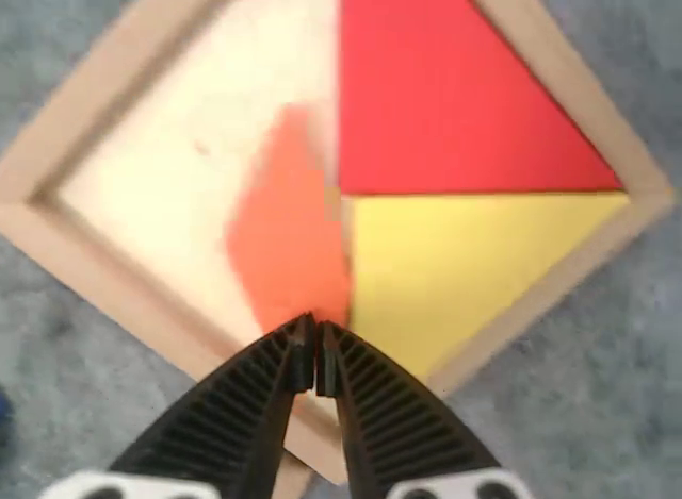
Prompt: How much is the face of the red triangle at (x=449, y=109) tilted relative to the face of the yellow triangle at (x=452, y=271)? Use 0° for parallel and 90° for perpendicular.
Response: 2 degrees.

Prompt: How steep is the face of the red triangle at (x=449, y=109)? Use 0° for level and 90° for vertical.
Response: 3 degrees.

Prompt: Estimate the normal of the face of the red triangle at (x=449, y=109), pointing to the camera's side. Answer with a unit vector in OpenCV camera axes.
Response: x=0.06, y=0.27, z=-0.96

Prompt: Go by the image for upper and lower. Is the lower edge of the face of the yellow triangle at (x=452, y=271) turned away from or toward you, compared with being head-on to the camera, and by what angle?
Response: 21 degrees away.

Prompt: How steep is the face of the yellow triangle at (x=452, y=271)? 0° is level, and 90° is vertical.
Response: 2 degrees.

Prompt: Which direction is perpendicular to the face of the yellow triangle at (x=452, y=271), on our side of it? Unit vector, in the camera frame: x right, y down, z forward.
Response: x=0.06, y=0.31, z=-0.95

